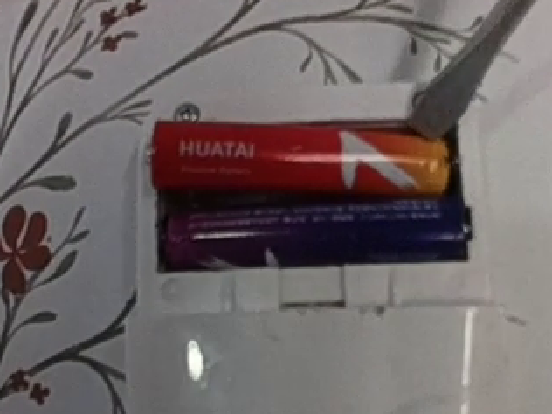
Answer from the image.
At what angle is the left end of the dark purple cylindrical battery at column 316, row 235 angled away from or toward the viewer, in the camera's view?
away by 1 degree
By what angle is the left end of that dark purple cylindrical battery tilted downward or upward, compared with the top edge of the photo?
down by 2 degrees
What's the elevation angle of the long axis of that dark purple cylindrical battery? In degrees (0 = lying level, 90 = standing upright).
4 degrees
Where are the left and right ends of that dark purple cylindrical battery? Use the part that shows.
column 162, row 244 and column 470, row 230
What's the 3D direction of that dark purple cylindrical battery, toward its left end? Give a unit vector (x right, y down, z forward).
x=-1.00, y=0.05, z=0.08
